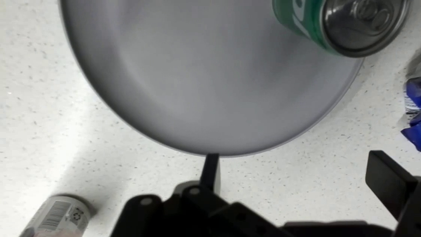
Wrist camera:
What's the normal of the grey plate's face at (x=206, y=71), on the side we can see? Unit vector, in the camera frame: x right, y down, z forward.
(0.00, 0.45, -0.89)
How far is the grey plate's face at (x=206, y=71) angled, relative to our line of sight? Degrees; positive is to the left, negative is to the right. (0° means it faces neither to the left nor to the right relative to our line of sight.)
1
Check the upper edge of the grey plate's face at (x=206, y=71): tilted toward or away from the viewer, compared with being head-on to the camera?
toward the viewer
